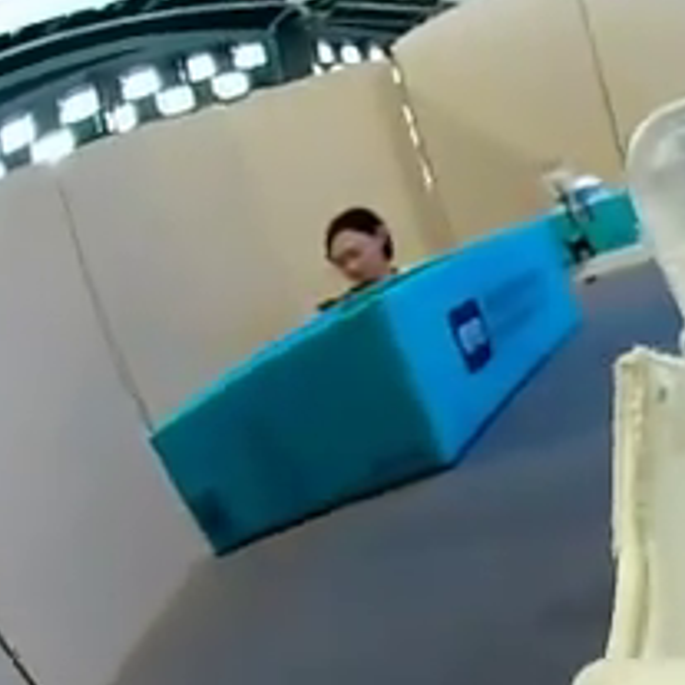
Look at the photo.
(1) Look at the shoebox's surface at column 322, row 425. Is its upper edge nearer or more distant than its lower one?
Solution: Nearer.
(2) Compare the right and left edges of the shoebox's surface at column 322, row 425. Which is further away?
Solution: The left edge.
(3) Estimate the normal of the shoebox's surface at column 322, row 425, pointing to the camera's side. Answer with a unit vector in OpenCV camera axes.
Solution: (-0.49, 0.35, -0.80)
